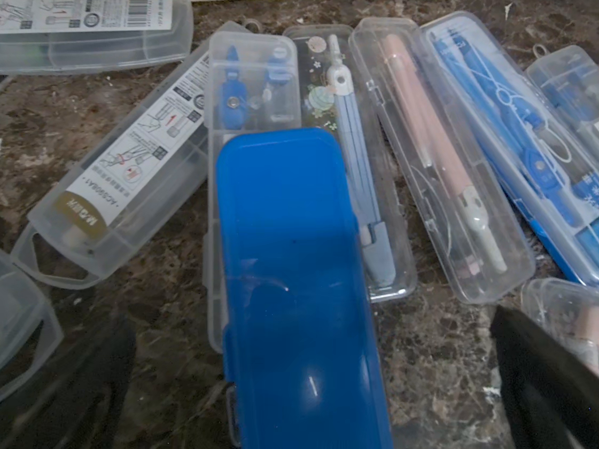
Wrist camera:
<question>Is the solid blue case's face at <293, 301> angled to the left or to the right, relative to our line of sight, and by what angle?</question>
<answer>7° right</answer>
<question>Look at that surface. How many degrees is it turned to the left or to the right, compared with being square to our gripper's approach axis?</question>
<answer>13° right</answer>
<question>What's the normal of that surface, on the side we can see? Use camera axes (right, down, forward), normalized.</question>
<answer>[0.14, 0.00, -0.99]</answer>
